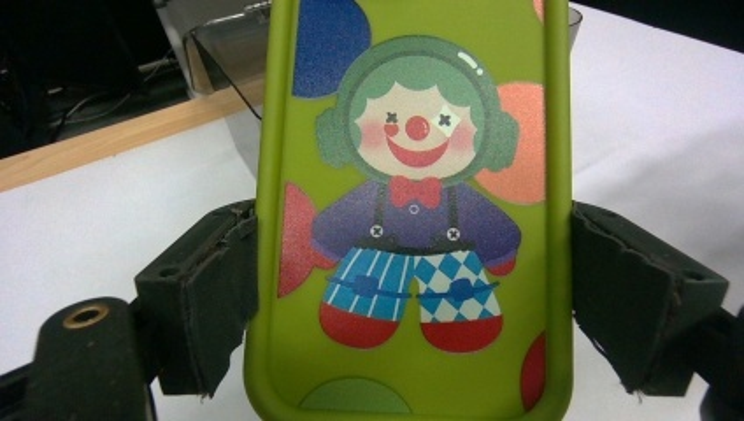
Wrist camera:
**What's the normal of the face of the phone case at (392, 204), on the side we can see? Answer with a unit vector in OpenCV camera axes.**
(-0.08, -0.05, -1.00)

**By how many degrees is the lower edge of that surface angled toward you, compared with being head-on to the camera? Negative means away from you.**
4

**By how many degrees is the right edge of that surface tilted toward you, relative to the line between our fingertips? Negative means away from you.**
4

